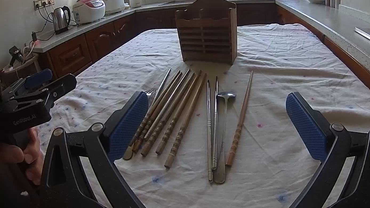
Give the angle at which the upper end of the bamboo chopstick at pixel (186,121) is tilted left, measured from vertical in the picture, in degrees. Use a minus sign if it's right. -22
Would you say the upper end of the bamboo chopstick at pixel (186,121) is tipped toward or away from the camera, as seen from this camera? Away from the camera
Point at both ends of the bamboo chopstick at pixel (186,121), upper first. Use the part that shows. (205,73) and (167,168)
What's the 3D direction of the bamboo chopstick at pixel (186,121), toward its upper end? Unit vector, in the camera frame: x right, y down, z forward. (0.30, -0.65, 0.69)
